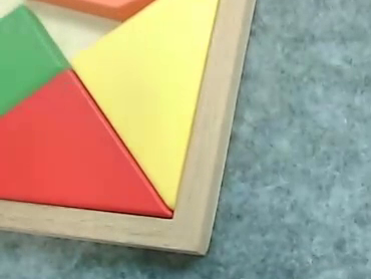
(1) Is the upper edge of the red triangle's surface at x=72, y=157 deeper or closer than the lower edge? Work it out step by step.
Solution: Normal (right, down, forward): x=-0.39, y=-0.34, z=-0.86
Result: deeper
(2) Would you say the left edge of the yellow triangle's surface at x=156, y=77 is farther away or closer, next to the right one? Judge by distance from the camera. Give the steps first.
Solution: Normal (right, down, forward): x=-0.36, y=-0.36, z=-0.86
Result: farther away
